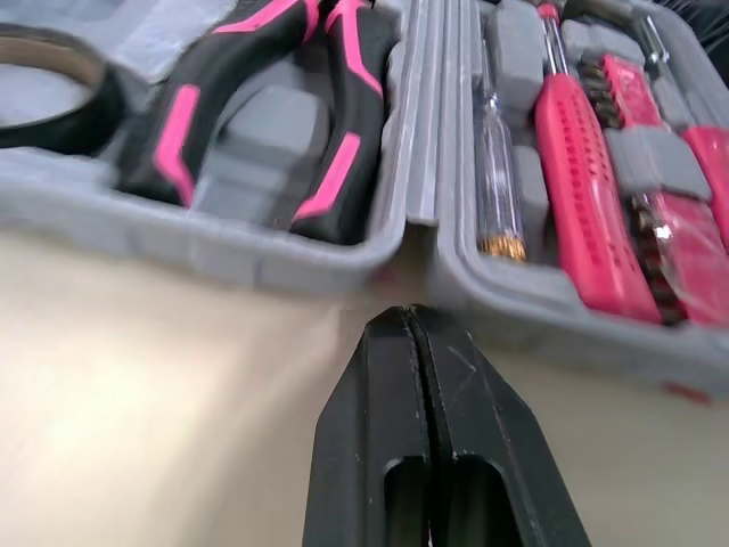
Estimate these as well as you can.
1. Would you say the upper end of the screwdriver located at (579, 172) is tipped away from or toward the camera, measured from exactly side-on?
away from the camera
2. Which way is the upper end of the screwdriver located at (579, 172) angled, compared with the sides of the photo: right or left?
left
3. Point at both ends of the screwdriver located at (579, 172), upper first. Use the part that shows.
(541, 5) and (614, 330)
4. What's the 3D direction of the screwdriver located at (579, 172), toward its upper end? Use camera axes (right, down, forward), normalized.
[0.13, -0.80, 0.58]
